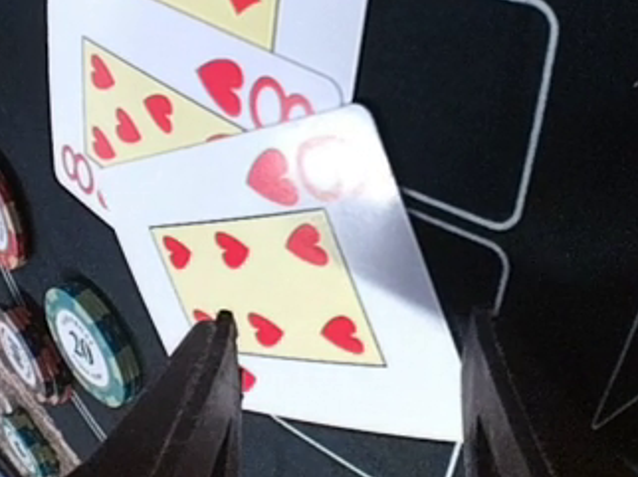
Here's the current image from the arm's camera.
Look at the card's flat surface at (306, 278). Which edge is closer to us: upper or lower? the upper edge
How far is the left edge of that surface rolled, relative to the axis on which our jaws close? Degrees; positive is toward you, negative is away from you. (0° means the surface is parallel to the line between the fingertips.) -36
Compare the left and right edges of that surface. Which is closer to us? the right edge
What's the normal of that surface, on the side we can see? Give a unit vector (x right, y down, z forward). x=-0.62, y=0.42, z=-0.66
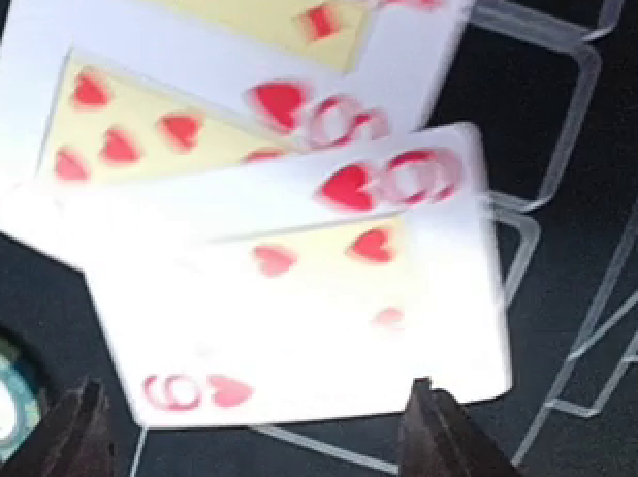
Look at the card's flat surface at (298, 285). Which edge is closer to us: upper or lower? the upper edge
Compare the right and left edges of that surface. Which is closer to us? the right edge
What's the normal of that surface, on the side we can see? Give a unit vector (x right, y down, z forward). x=-0.13, y=0.37, z=-0.92
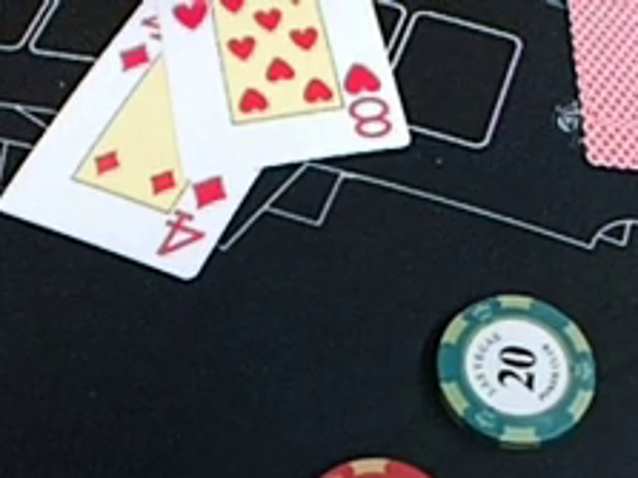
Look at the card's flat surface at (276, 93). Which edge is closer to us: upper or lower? the lower edge
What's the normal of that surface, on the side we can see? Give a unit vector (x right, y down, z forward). x=0.01, y=-0.49, z=-0.87
